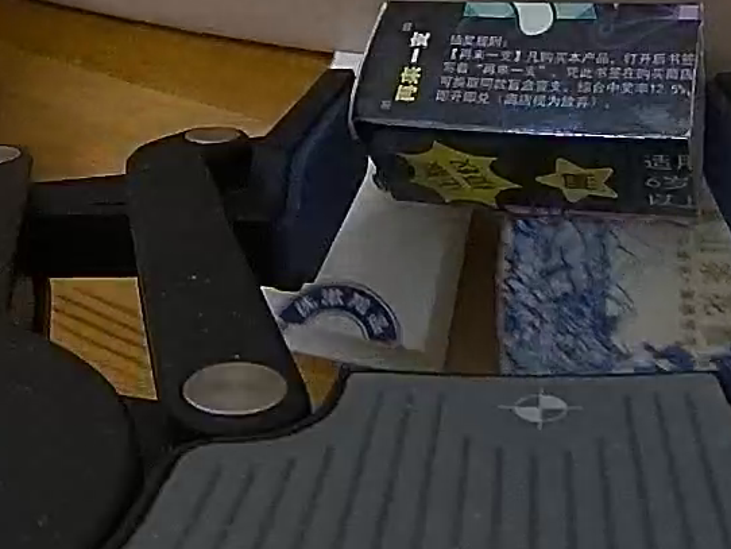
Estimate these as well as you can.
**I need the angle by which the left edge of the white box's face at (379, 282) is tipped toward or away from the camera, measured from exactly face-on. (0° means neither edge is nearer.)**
8 degrees away from the camera

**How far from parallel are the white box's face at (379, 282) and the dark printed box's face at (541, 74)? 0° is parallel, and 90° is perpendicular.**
11 degrees

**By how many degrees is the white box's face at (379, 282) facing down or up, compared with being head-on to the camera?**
20 degrees up

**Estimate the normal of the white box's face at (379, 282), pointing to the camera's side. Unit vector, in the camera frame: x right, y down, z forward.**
x=-0.14, y=-0.34, z=-0.93

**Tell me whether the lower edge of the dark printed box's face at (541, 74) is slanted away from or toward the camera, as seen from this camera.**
toward the camera

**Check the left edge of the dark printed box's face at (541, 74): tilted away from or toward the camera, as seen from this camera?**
away from the camera

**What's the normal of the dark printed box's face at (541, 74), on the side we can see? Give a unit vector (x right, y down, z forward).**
x=-0.28, y=-0.45, z=-0.85

